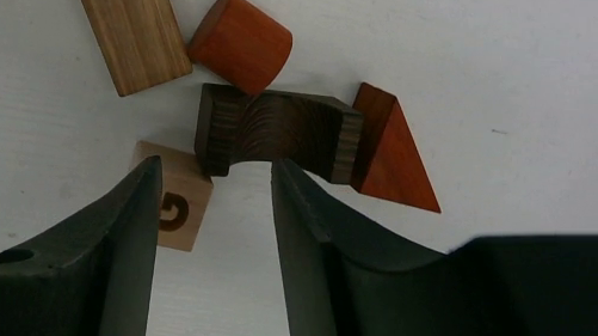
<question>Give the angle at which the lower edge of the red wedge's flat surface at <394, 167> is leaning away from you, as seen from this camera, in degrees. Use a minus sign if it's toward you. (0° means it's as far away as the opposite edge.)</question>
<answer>26</answer>
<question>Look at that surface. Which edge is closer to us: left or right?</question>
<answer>left</answer>
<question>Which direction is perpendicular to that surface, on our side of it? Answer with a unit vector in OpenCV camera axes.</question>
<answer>(0.36, 0.39, -0.85)</answer>
